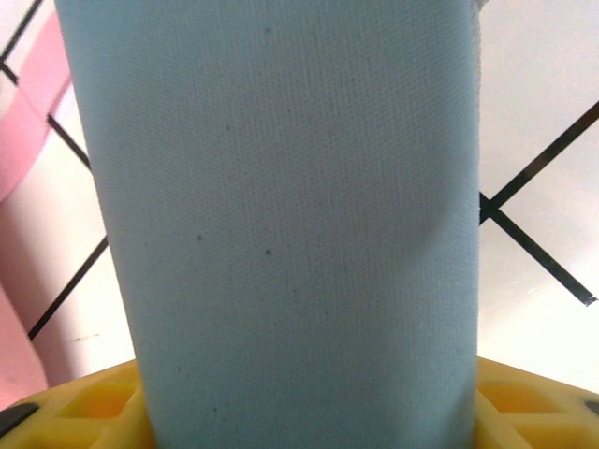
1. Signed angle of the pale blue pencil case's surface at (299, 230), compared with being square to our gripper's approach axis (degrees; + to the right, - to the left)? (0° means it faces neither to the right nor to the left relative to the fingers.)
-2
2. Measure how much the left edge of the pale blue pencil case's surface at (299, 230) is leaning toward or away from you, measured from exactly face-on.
2° away from me
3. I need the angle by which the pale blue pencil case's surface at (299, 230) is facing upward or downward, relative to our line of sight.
8° downward
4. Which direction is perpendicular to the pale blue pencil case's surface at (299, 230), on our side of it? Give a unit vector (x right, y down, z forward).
x=-0.04, y=0.13, z=-0.99
